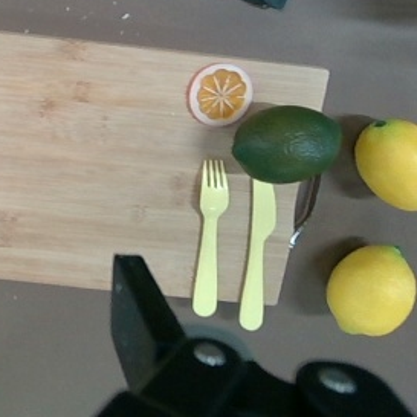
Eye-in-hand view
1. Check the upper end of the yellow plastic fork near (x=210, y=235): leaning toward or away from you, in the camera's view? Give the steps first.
Ends: upper (x=216, y=159); lower (x=202, y=316)
Axis, lower to upper (right, down, forward): x=0.11, y=-0.88, z=-0.45
Result: Toward
